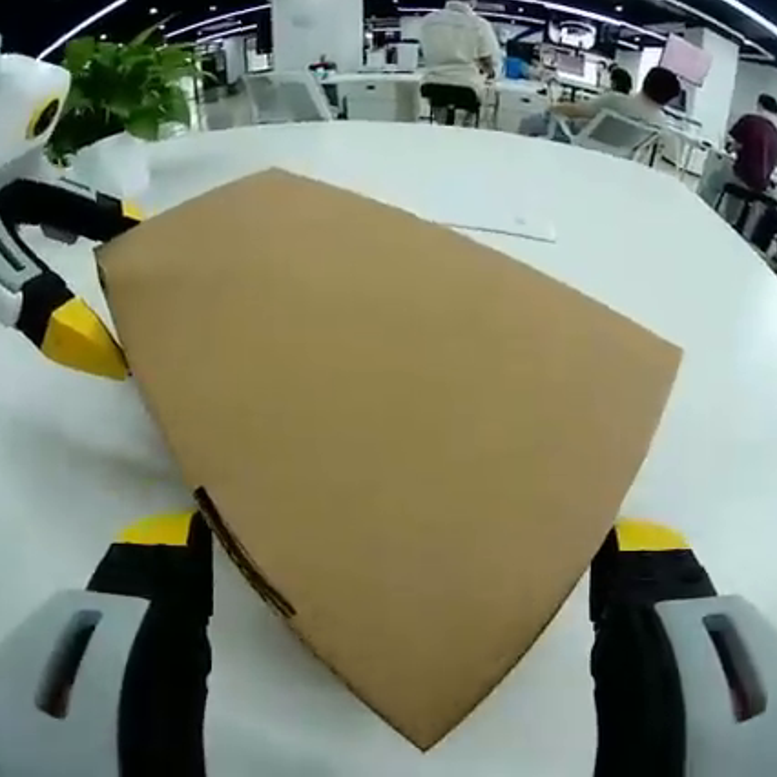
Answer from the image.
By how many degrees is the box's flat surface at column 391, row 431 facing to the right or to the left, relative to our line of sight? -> 2 degrees left.
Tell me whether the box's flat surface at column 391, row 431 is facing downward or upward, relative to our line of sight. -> Up.
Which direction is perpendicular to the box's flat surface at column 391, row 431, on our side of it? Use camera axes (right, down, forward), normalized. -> (-0.04, -0.63, -0.77)
